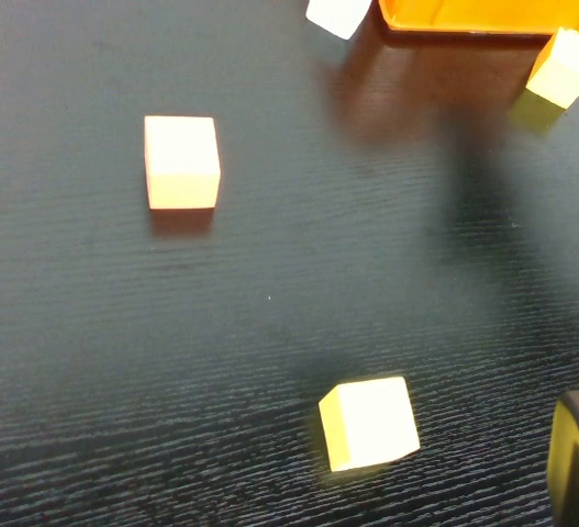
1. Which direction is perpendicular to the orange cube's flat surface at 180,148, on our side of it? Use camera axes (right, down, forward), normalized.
[0.16, -0.45, -0.88]
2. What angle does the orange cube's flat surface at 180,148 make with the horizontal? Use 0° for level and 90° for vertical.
1 deg
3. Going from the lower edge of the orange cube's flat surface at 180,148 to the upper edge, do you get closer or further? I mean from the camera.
further
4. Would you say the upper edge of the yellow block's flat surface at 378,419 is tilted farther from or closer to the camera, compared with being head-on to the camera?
farther from the camera
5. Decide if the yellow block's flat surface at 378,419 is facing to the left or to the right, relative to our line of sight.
to the right
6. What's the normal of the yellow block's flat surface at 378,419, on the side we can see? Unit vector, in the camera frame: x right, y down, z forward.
[0.19, -0.42, -0.89]
